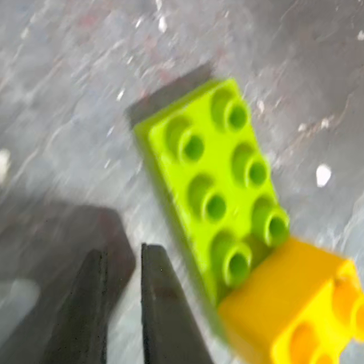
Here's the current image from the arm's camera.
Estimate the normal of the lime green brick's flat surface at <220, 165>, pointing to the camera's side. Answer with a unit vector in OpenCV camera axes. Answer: (0.51, 0.13, -0.85)
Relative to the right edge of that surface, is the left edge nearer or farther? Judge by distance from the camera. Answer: Nearer.
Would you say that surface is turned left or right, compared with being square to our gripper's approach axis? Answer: Right.
